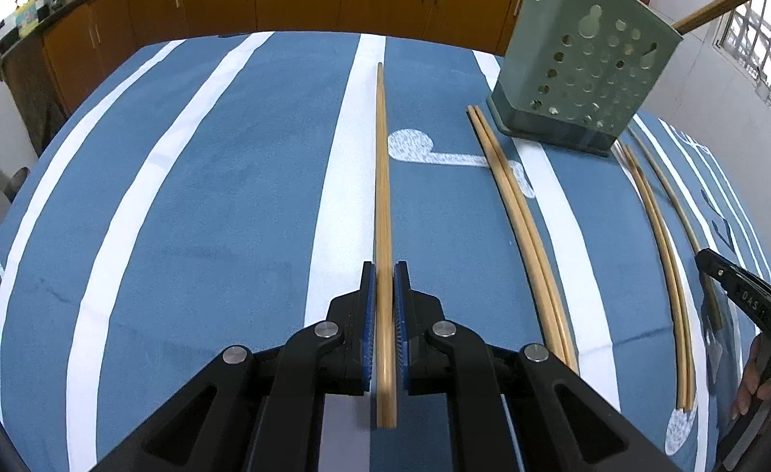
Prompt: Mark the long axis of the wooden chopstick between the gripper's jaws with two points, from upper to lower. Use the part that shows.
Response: (380, 62) and (388, 428)

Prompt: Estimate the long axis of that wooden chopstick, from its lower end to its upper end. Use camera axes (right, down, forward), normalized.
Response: x=-0.02, y=-0.83, z=0.55

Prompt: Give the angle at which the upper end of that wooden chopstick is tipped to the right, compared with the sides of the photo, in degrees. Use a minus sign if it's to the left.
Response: -1

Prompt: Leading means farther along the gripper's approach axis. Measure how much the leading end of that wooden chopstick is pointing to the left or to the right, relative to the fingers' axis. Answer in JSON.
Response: {"direction": "left", "degrees": 1}

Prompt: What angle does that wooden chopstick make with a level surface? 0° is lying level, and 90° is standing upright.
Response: 3°.

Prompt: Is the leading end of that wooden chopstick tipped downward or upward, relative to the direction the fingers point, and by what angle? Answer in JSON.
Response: {"direction": "up", "degrees": 34}

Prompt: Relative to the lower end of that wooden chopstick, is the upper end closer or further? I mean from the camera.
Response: Further.

